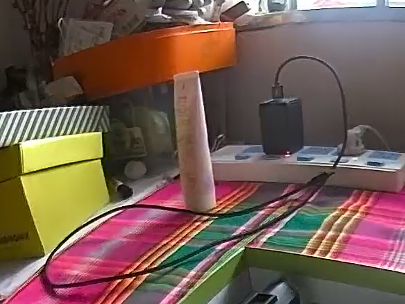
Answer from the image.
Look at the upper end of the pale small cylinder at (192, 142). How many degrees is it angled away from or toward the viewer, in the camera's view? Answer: Toward the viewer by 8 degrees
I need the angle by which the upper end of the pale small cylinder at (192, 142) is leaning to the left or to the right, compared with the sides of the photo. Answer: To the left by 6 degrees
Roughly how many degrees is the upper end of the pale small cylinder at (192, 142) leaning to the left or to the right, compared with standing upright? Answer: To the right by 3 degrees
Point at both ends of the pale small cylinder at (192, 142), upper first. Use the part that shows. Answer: (187, 71) and (201, 213)
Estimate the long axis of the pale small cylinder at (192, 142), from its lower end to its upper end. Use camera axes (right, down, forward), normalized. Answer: [-0.13, -0.98, -0.16]
